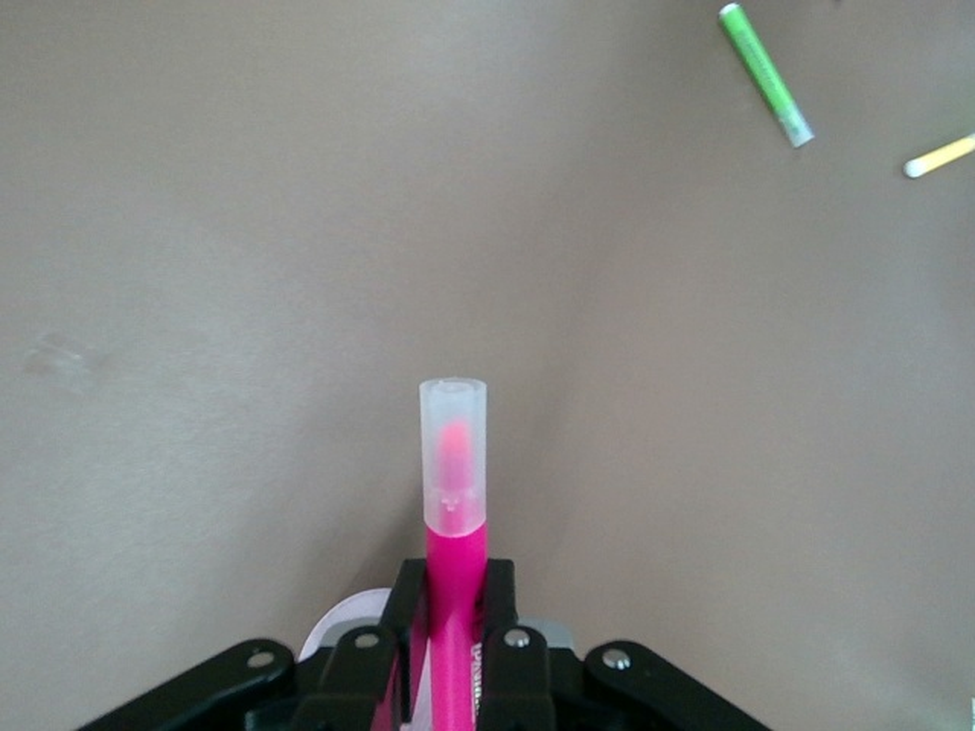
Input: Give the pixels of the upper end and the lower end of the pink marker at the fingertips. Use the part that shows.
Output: column 455, row 379 and column 453, row 730
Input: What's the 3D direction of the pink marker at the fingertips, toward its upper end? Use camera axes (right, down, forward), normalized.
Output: x=0.02, y=-0.98, z=-0.20
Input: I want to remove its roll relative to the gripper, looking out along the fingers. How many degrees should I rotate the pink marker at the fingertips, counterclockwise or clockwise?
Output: turn it counterclockwise by 2°
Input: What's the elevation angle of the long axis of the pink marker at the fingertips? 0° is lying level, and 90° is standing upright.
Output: 23°
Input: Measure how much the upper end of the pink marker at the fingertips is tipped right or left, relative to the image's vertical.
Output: 0°
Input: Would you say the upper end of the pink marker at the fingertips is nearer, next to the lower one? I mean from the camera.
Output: yes
